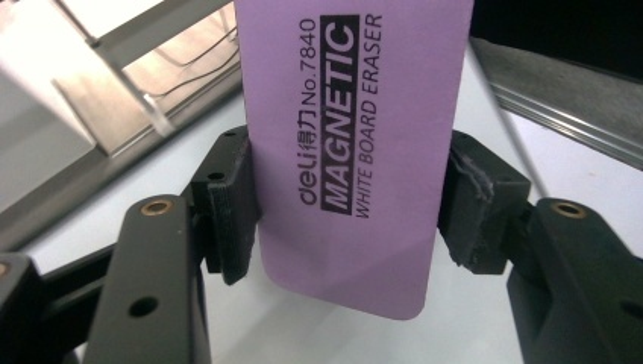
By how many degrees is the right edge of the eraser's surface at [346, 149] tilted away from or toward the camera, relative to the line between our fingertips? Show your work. Normal (right, down, forward): [-0.27, 0.40, -0.88]
Line between the fingertips: [1.00, 0.00, 0.00]
Result: 16° toward.
